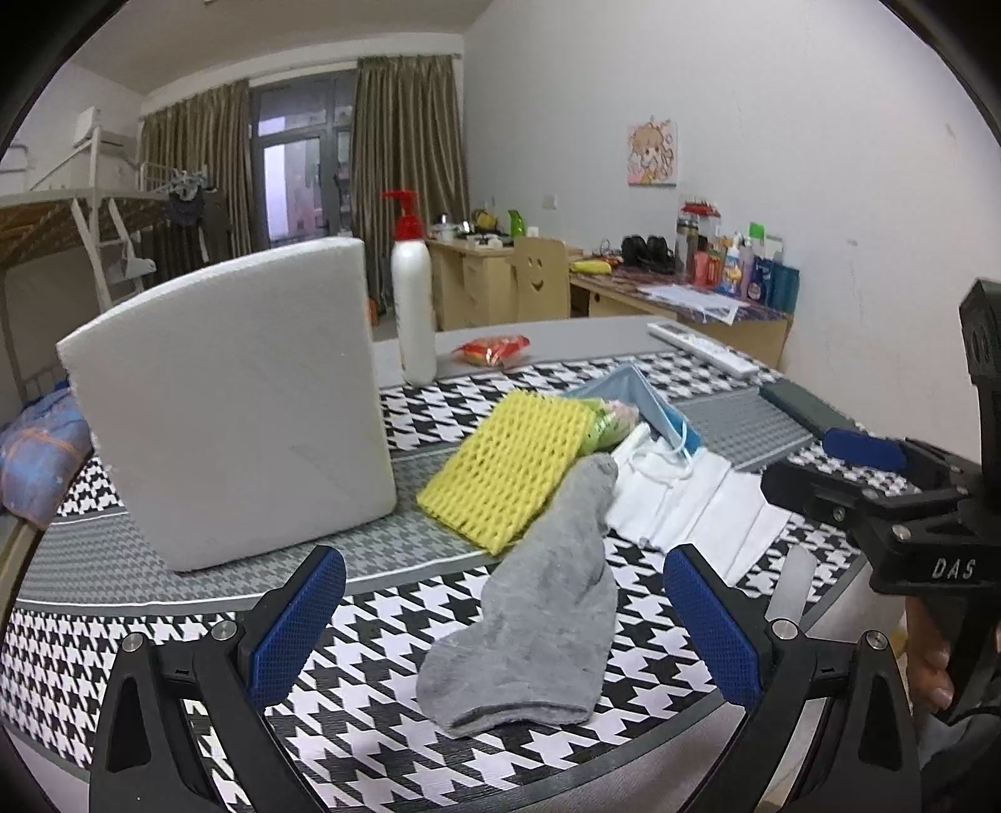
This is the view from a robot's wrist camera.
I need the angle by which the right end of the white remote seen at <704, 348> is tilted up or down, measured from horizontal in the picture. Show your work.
Ends: right <757, 376>; left <649, 321>
Result: 27° down.
